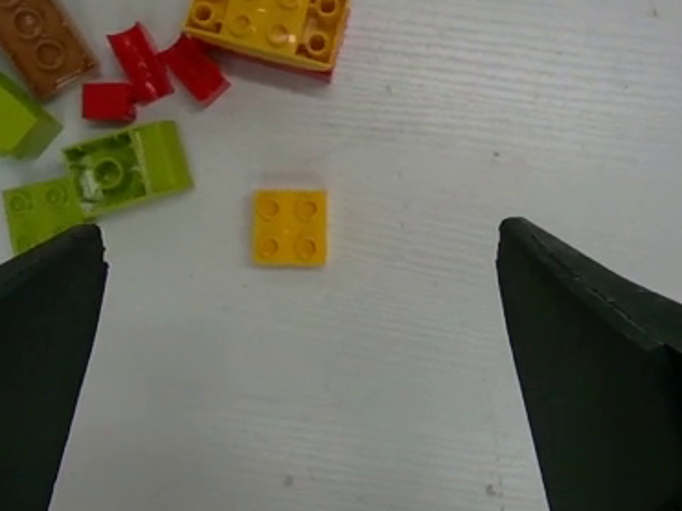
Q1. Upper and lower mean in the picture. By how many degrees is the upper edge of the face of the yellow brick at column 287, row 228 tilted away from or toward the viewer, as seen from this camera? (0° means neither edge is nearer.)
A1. toward by 2 degrees

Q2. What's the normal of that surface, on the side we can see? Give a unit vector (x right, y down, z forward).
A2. x=0.02, y=0.06, z=-1.00

